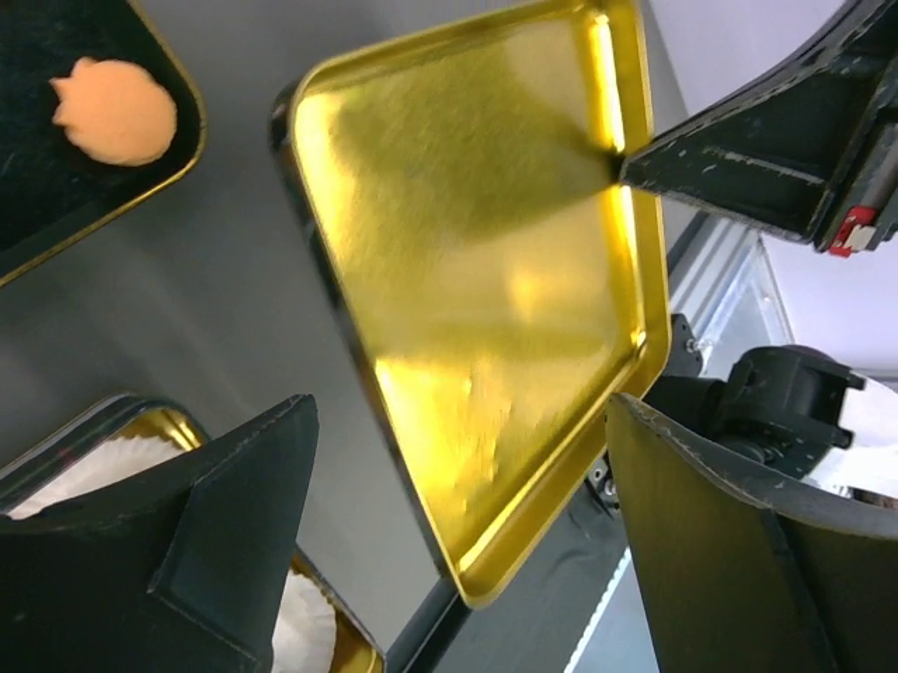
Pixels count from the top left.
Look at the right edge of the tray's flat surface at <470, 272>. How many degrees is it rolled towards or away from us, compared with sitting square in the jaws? away by 48°
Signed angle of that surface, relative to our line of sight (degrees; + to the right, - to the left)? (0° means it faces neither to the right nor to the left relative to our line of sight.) 48
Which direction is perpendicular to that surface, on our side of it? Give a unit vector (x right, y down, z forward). x=0.72, y=0.10, z=-0.69
